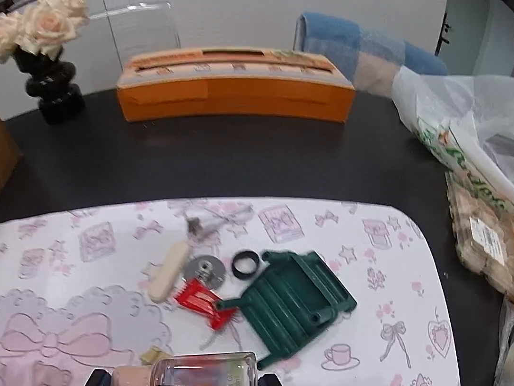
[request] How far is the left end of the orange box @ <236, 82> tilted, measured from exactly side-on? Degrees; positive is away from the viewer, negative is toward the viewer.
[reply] -6
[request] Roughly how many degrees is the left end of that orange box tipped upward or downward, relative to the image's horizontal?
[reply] 3° upward.
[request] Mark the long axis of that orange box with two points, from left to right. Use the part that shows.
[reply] <116, 88> and <354, 99>
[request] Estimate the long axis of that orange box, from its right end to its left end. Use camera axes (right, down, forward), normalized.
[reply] x=-0.99, y=-0.03, z=-0.16
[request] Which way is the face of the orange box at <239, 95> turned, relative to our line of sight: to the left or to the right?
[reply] To the right.
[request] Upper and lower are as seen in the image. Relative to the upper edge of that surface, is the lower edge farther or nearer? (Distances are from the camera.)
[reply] Farther.
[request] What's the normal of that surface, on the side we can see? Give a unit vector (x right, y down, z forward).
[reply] x=0.15, y=0.72, z=-0.68
